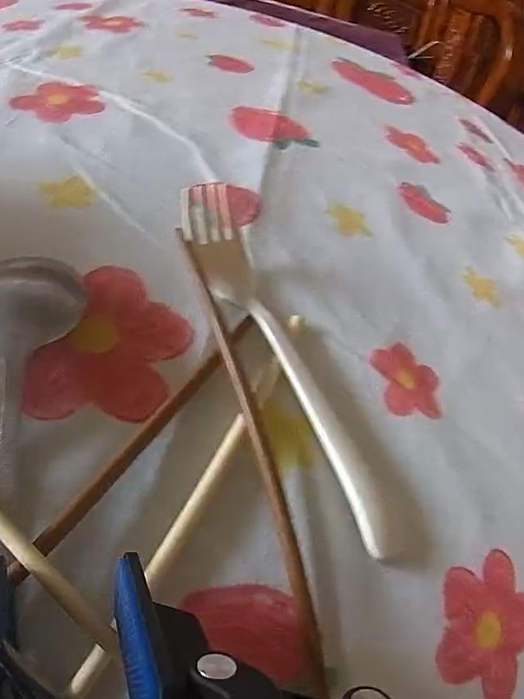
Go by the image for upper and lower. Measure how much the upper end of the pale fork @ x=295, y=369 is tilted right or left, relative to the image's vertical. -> 31° left
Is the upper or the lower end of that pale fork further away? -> upper
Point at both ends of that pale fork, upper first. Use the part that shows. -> x=176, y=195 and x=390, y=558
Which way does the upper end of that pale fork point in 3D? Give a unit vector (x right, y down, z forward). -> x=-0.47, y=-0.78, z=0.42
